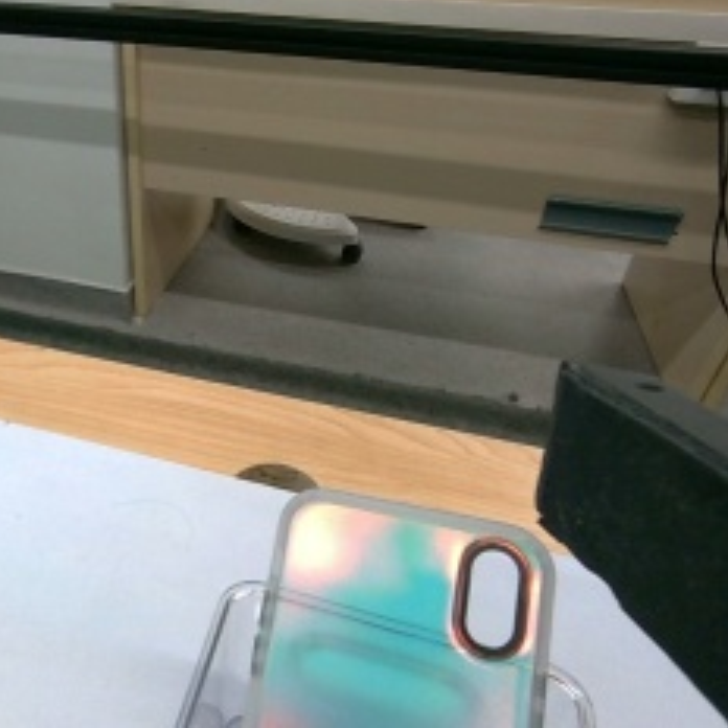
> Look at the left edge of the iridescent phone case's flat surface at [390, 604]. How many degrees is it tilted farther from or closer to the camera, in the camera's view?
closer to the camera by 5 degrees
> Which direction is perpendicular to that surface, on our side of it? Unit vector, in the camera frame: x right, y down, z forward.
(0.06, -0.16, -0.98)
